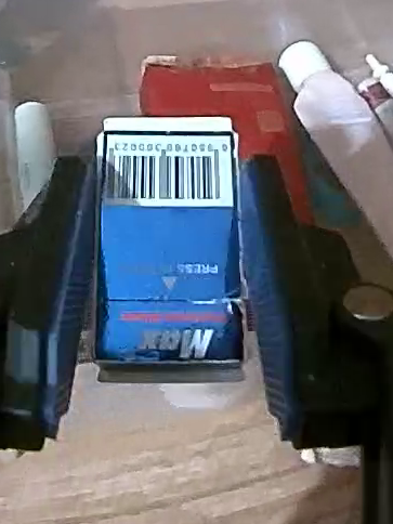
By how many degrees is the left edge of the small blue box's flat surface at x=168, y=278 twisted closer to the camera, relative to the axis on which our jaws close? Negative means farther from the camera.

-1

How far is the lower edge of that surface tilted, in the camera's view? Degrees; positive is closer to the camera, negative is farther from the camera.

-4

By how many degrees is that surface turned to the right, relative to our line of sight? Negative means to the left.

0

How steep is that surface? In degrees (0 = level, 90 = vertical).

32°

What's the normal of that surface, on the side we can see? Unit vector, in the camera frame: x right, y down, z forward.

(0.04, 0.05, -1.00)

